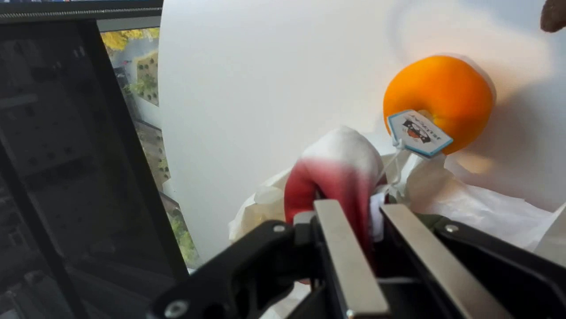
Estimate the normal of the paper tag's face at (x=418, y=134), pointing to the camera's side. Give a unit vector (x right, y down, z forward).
(0.18, -0.75, -0.64)
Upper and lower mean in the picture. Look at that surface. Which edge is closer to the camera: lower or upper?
lower
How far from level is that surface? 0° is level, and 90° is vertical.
88 deg
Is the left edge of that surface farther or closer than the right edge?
closer
